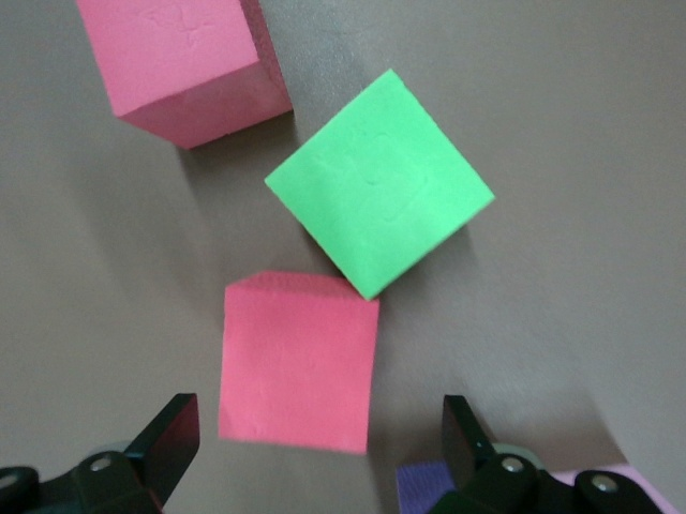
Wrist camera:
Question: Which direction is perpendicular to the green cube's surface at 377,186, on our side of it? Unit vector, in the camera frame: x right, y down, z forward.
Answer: (-0.07, 0.08, -0.99)

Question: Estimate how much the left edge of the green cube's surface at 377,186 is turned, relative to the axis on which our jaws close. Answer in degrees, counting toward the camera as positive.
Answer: -3

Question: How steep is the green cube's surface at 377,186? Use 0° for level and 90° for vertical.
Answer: 0°.

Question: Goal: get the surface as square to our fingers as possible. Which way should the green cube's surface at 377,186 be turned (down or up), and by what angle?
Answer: 0°.

